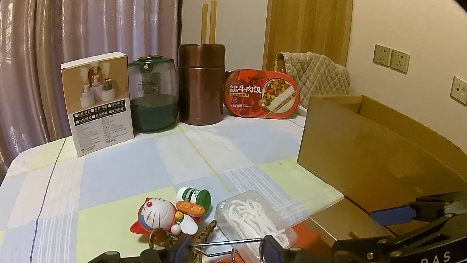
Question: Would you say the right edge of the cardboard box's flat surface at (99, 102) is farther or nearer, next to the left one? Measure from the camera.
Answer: farther

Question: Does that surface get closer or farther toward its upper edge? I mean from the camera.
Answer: closer

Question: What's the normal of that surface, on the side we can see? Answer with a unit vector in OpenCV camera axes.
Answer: (0.67, 0.33, -0.67)

